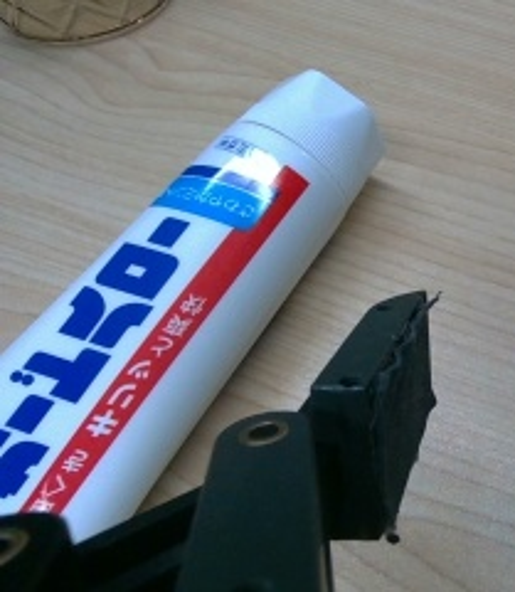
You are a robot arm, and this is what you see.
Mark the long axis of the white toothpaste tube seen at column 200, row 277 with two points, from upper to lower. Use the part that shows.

column 348, row 91 and column 5, row 519

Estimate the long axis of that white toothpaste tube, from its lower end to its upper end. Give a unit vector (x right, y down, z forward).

(0.55, -0.82, 0.14)

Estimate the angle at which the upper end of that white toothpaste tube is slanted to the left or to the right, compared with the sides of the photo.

Right by 39 deg

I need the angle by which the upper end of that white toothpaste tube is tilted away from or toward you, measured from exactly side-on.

Away by 8 deg

